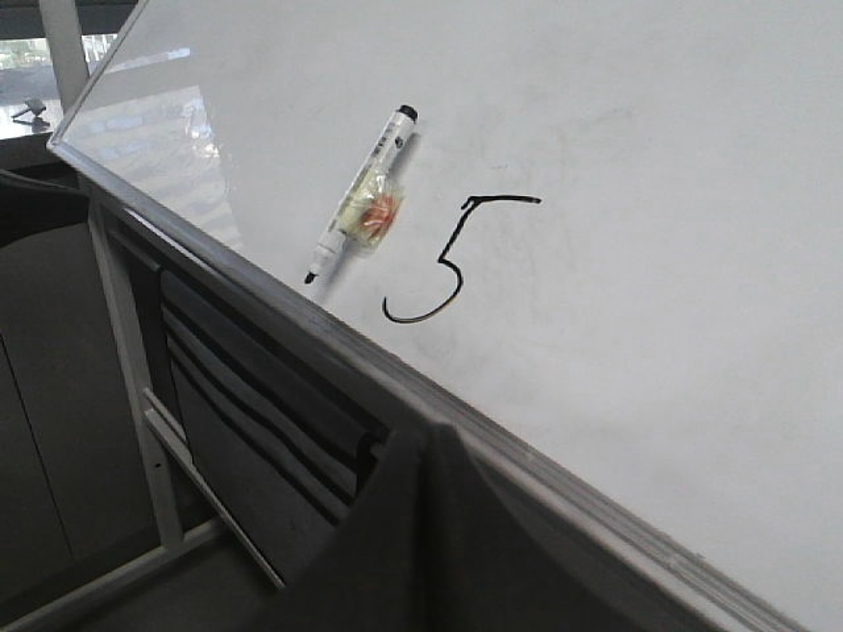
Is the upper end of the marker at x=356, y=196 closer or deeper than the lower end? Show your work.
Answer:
Ends: upper x=410, y=106; lower x=305, y=283
Axis, lower to upper (right, down, forward): (0.49, -0.87, 0.10)
Result: deeper
